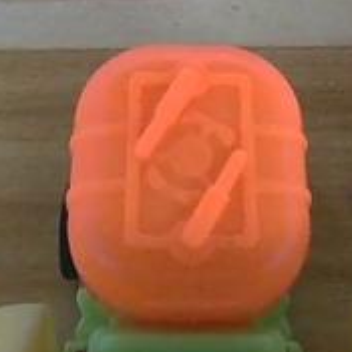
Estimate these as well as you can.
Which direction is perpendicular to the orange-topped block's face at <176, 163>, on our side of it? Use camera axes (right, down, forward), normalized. (-0.05, -0.29, -0.96)
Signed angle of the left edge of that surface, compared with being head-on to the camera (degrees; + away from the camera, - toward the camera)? 3
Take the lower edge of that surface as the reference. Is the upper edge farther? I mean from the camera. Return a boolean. true
